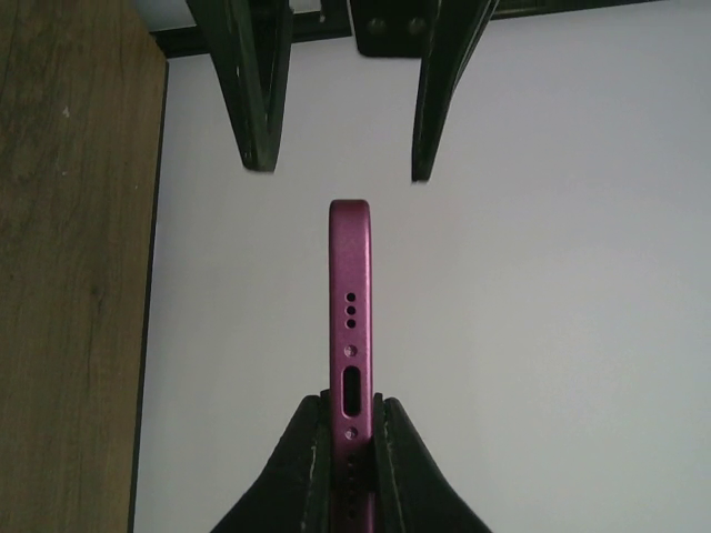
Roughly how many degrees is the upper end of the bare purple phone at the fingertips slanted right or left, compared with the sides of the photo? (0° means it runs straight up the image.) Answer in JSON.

{"direction": "none", "degrees": 0}

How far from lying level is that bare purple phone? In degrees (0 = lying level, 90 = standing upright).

4 degrees

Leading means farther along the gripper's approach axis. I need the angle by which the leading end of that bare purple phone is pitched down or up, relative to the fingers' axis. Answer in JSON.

{"direction": "up", "degrees": 60}

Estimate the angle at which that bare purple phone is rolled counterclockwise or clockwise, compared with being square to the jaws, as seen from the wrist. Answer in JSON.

{"direction": "none", "degrees": 0}

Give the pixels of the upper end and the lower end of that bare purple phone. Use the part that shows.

<350, 200> and <351, 532>

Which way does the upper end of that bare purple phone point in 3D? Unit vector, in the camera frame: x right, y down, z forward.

x=0.00, y=-1.00, z=0.09

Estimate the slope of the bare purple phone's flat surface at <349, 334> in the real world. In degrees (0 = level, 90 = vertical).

87 degrees

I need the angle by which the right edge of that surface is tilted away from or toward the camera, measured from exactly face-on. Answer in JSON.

{"direction": "toward", "degrees": 2}

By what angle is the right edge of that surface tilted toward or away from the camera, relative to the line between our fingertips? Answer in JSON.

{"direction": "toward", "degrees": 1}

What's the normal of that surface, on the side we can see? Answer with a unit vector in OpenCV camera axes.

x=-0.02, y=-0.09, z=-1.00

